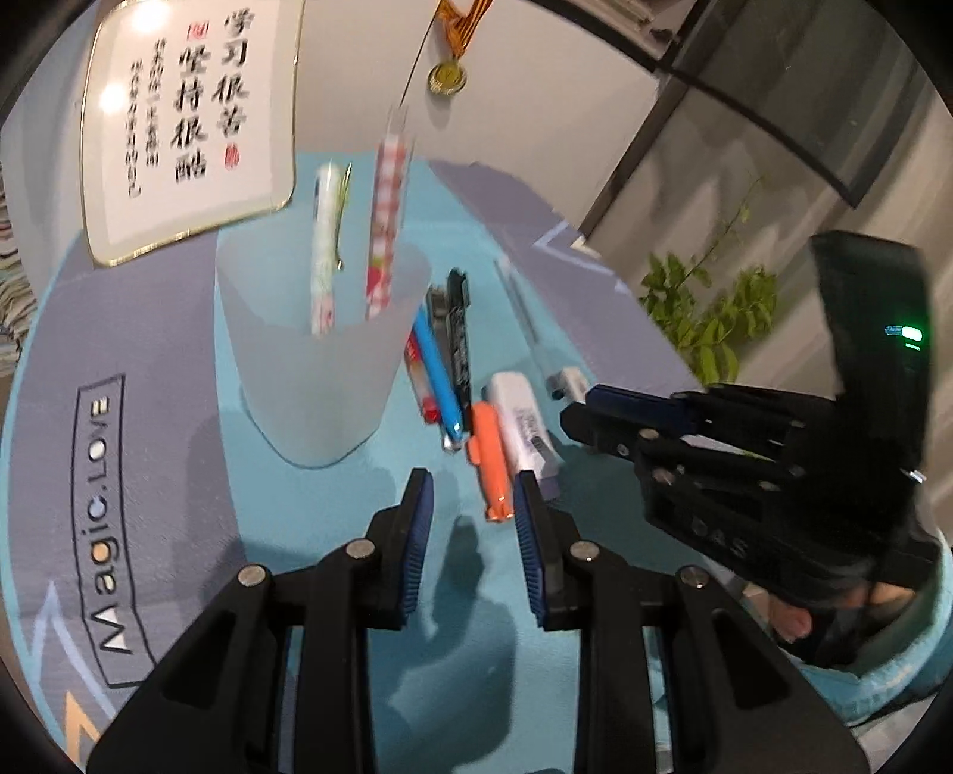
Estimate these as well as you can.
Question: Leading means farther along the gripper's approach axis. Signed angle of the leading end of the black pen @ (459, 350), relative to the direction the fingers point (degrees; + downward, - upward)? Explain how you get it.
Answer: Ends: upper (454, 268); lower (466, 432)
Axis, lower to upper (right, down, forward): (-0.08, -0.82, 0.57)
Fingers: (-0.01, -0.26, 0.97)
Result: -40

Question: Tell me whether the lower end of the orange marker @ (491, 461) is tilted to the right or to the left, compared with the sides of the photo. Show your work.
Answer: Ends: lower (503, 520); upper (478, 402)
Result: right

